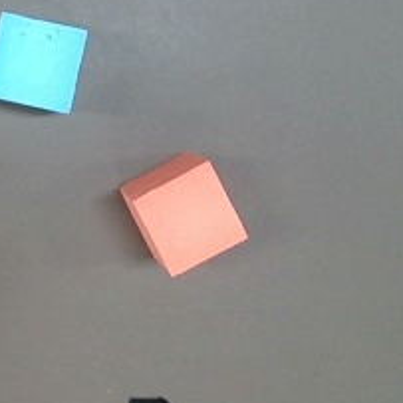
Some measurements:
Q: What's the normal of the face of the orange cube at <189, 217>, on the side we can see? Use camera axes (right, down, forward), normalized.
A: (0.22, 0.16, -0.96)
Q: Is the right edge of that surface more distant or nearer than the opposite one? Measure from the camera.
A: More distant
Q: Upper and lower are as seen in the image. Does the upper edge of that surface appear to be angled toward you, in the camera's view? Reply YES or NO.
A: YES
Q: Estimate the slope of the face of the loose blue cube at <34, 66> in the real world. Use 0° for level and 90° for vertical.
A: 3 degrees
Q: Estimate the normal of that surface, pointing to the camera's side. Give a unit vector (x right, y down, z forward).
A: (0.33, 0.19, -0.92)
